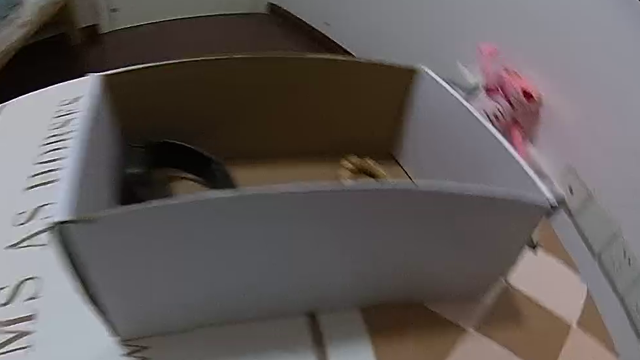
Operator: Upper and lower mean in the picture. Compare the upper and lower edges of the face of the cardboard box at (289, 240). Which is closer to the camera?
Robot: upper
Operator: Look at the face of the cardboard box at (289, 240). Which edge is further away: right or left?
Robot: right
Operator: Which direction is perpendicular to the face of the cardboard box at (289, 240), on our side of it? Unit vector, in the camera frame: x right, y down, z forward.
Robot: x=0.29, y=0.62, z=-0.73
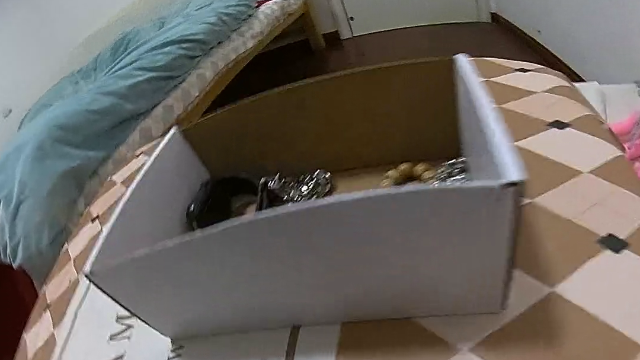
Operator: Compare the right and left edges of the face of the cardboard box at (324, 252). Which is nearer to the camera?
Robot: right
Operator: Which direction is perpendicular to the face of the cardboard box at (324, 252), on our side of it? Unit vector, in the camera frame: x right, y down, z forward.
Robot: x=-0.13, y=0.62, z=-0.77
